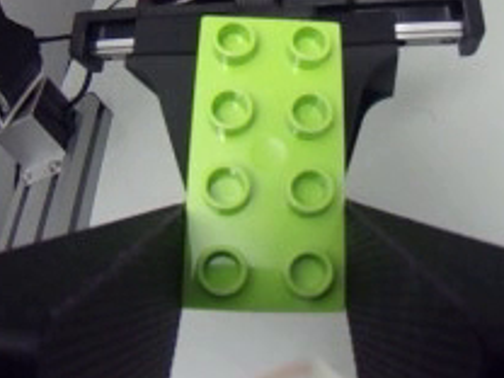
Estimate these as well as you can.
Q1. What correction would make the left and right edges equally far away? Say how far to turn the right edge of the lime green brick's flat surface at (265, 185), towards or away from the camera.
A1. 0 degrees

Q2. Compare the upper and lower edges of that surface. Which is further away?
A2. the upper edge

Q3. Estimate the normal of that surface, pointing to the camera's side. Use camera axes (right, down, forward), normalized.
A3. x=-0.03, y=-0.23, z=-0.97

